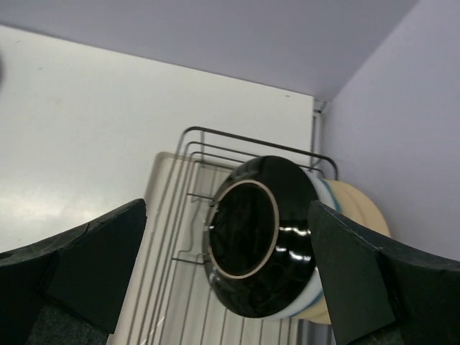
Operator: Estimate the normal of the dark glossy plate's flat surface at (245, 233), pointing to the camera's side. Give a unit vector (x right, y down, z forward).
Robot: x=-0.70, y=-0.28, z=-0.65
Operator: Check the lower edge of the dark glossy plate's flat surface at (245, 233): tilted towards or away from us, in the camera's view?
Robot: towards us
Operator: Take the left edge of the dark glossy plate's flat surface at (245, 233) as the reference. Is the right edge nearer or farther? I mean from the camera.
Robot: nearer
